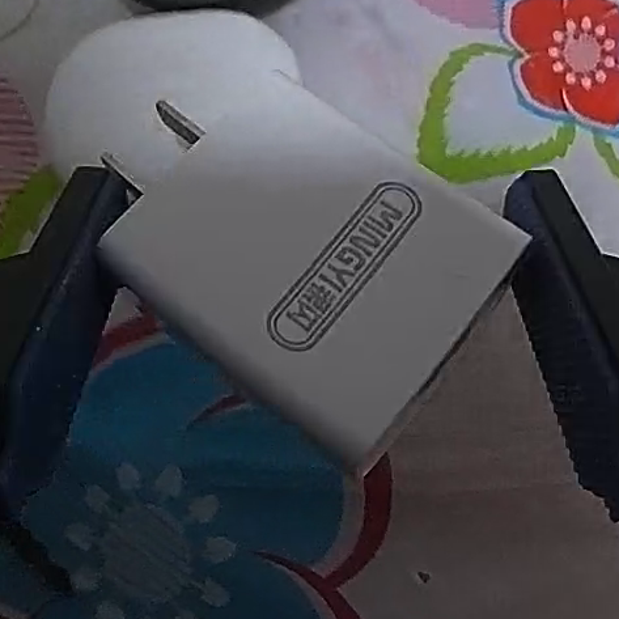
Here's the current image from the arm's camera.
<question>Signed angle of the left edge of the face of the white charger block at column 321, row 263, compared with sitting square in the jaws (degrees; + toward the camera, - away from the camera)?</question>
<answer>-5</answer>
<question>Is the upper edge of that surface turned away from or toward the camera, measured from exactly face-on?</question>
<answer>Away</answer>
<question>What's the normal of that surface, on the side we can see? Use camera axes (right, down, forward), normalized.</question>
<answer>[-0.08, -0.30, -0.95]</answer>
